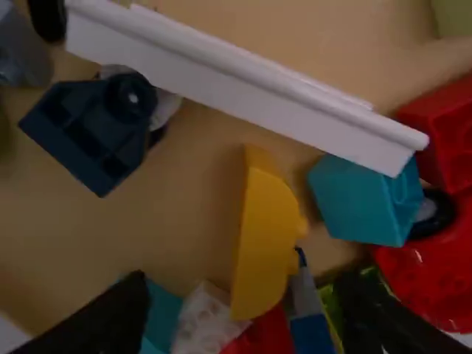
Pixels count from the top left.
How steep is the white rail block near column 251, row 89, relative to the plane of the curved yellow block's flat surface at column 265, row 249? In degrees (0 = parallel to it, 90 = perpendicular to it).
0°
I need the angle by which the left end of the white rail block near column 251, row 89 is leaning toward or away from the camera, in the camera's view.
5° toward the camera
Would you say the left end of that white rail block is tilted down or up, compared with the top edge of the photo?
up
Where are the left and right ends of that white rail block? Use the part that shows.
column 64, row 10 and column 418, row 160
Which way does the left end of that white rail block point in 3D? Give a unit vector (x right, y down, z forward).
[-0.93, -0.35, -0.12]
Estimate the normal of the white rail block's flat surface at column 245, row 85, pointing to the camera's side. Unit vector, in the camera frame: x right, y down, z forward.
[-0.08, 0.50, -0.86]
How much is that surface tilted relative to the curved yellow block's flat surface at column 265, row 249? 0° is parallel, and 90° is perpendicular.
11°
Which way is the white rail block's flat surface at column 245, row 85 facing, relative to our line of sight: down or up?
down
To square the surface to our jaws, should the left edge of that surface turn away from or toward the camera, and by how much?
turn it 3° toward the camera
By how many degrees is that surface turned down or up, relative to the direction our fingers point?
5° down
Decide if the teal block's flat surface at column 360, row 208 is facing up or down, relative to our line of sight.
down
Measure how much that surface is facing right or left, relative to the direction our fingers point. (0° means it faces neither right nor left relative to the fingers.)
40° left
